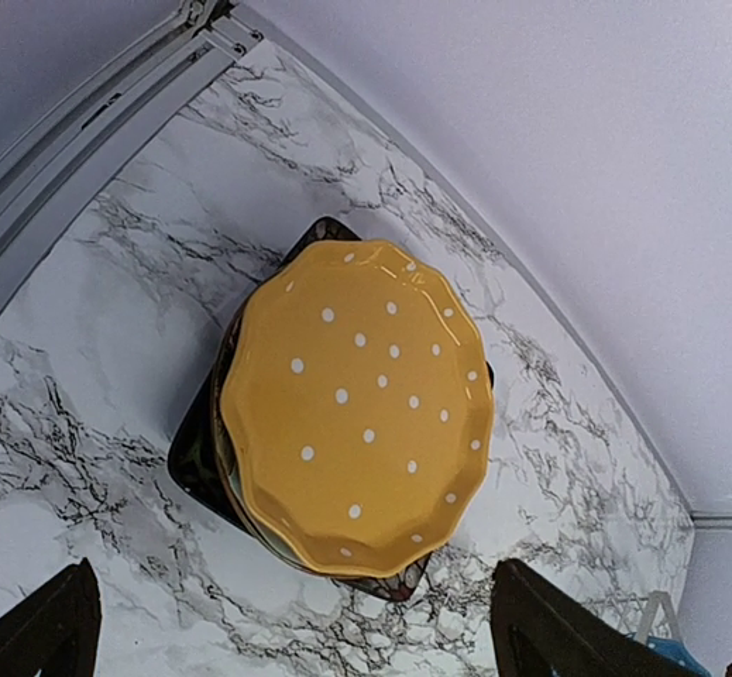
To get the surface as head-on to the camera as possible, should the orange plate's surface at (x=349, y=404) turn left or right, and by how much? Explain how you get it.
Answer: Normal (right, down, forward): [0.62, -0.14, -0.77]
Result: turn it left by 36 degrees
